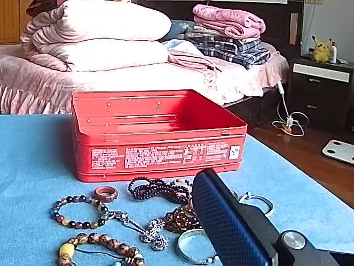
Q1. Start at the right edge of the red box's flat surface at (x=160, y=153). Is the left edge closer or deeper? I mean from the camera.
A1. Closer.

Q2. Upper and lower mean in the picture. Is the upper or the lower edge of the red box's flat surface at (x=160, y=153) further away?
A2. The lower edge.

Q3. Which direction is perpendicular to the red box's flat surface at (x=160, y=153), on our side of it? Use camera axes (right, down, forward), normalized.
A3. x=0.34, y=0.34, z=-0.88

